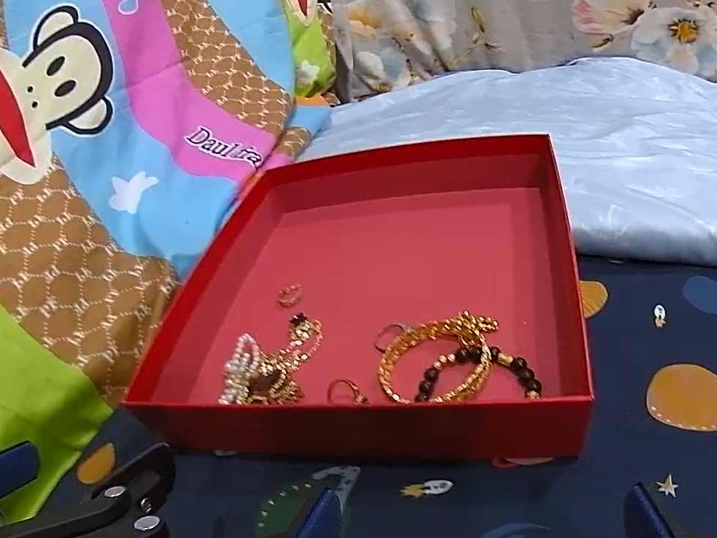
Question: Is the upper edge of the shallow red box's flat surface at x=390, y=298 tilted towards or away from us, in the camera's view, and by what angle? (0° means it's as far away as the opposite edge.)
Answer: away by 48 deg

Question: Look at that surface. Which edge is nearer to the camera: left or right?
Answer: right

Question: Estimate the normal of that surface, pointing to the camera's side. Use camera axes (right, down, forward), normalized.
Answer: [-0.28, -0.76, -0.59]

